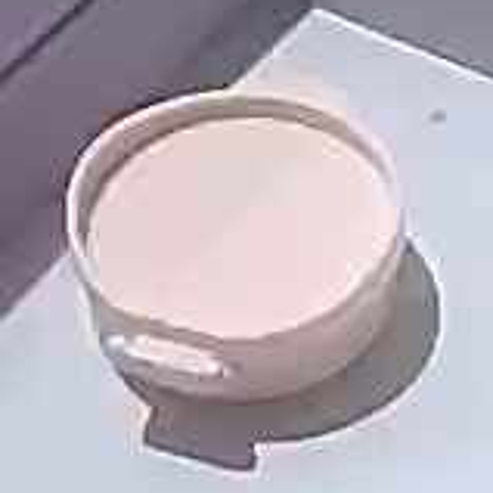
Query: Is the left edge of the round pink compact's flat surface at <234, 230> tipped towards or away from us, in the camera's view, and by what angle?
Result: away by 6°
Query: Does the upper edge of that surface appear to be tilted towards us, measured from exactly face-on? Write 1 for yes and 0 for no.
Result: 0
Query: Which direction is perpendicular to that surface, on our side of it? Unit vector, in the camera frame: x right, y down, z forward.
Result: (-0.07, -0.67, -0.74)
